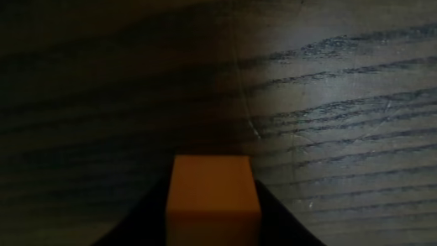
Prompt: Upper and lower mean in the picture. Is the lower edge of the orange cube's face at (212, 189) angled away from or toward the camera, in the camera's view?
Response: Toward the camera

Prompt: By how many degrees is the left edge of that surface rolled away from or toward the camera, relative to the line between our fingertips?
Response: Toward the camera by 2 degrees

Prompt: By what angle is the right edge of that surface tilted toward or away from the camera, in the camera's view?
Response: Away from the camera by 3 degrees

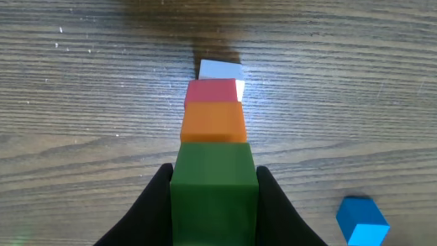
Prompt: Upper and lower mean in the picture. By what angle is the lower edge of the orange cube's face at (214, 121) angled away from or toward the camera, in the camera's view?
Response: Toward the camera by 53 degrees

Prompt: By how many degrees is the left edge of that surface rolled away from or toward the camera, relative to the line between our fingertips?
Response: Away from the camera by 4 degrees

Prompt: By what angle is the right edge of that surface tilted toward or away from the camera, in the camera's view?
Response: Toward the camera by 5 degrees

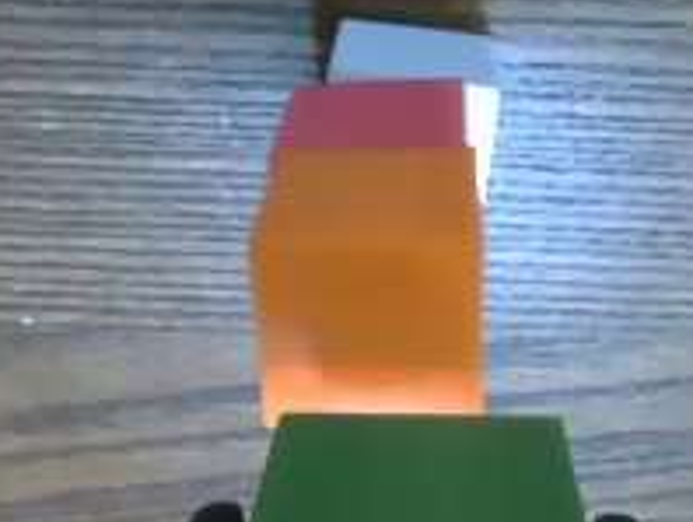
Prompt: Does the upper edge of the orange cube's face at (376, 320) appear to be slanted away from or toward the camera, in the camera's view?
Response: Toward the camera

